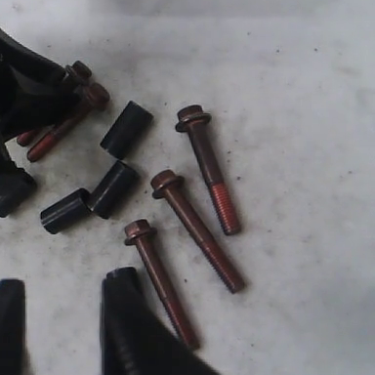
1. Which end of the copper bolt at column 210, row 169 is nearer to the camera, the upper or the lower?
Lower.
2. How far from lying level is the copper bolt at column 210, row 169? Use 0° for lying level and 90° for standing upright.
5°.
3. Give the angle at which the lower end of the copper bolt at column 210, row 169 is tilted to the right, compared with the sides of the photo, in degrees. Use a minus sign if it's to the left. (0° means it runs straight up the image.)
20
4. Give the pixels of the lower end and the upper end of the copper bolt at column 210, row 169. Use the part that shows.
column 234, row 234 and column 187, row 106
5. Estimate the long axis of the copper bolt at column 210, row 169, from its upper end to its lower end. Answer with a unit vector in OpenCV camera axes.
x=0.31, y=0.92, z=-0.23
